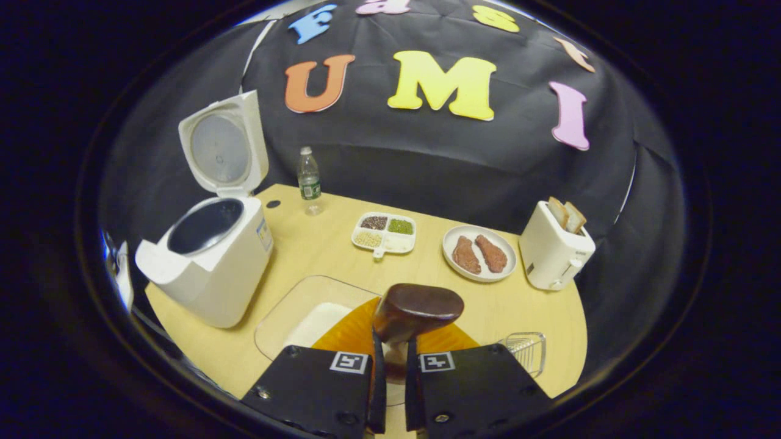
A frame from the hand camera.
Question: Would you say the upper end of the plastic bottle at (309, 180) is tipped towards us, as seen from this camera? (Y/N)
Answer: Y

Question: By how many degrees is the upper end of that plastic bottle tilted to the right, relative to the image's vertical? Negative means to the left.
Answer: -7

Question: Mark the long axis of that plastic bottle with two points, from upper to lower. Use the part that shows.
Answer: (306, 146) and (314, 215)

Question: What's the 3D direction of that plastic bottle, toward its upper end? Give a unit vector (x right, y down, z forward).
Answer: x=0.01, y=-0.90, z=-0.43

